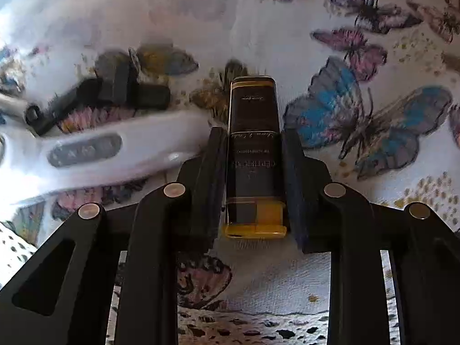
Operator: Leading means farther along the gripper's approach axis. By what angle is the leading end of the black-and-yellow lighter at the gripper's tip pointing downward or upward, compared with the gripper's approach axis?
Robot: 33° upward
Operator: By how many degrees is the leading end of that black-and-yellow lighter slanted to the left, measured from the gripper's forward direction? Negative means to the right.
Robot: 2
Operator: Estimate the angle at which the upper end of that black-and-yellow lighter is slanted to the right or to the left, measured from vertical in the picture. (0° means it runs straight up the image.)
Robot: 2° to the left
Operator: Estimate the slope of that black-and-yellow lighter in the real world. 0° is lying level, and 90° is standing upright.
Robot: 1°
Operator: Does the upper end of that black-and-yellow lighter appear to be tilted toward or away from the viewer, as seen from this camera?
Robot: away from the viewer
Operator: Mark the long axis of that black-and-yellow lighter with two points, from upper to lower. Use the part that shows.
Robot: (251,76) and (257,239)
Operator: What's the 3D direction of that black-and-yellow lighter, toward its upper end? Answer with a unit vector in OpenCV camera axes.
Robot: (0.01, -0.93, 0.37)
